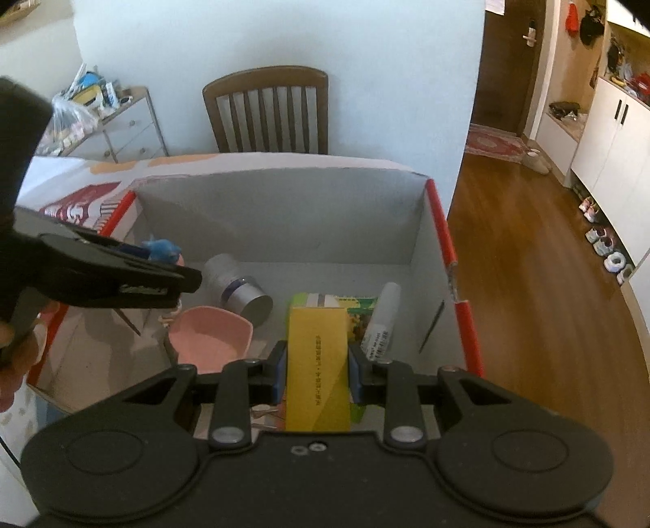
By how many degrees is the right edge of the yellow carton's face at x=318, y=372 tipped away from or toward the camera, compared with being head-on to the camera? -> 2 degrees toward.
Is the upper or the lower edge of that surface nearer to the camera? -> Lower.
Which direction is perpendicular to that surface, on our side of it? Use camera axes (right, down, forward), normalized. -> [-0.02, -0.62, -0.78]
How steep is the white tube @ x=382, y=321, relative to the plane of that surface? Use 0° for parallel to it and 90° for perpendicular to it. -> 15 degrees.
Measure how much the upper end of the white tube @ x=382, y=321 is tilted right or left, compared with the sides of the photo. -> 18 degrees right.
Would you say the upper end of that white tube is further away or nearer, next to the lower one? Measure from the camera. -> Further away.
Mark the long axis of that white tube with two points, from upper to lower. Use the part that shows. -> x=394, y=282 and x=369, y=360
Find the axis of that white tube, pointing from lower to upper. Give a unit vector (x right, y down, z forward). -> [0.34, -0.87, 0.35]
